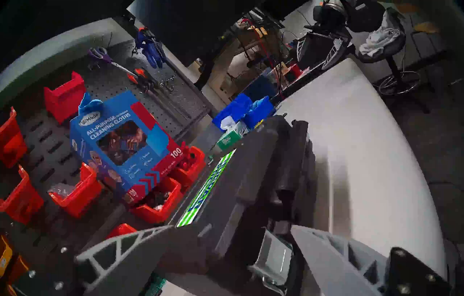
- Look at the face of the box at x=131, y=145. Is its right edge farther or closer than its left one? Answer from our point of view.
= farther
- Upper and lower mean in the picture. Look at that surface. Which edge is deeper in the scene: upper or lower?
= upper
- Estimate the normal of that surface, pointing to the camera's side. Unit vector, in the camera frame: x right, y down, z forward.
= x=0.68, y=-0.37, z=-0.63
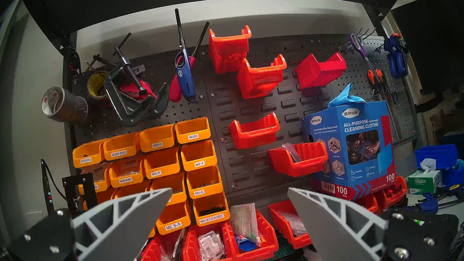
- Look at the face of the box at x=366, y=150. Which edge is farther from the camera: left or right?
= right
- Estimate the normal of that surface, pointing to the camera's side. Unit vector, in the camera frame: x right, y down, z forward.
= x=0.13, y=-0.09, z=-0.99
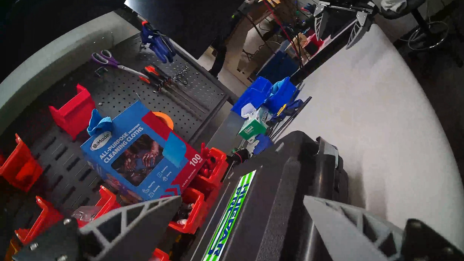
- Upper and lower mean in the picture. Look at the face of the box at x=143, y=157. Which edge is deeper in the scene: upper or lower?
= upper
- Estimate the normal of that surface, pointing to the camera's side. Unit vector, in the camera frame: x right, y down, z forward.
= x=0.54, y=-0.41, z=-0.74
